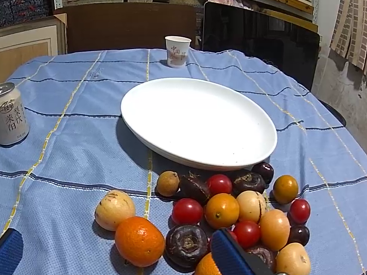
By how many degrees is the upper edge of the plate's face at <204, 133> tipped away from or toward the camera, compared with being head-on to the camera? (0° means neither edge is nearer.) 56 deg away from the camera.
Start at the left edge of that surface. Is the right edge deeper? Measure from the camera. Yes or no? Yes.
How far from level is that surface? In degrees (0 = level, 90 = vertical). 1 deg.
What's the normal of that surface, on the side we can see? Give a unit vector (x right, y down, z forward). x=0.15, y=-0.80, z=-0.58
